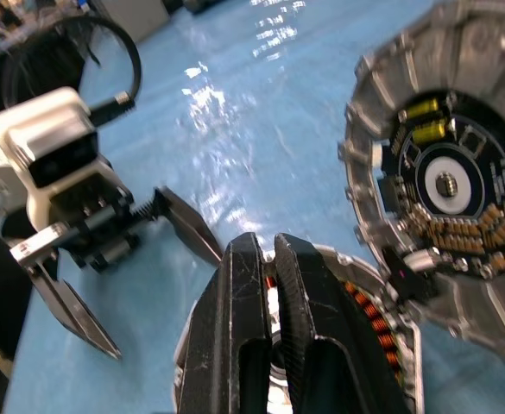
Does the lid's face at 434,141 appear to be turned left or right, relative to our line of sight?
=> left
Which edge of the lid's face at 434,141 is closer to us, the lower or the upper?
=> upper
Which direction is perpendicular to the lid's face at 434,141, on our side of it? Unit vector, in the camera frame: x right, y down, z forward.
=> (-0.91, 0.26, -0.32)
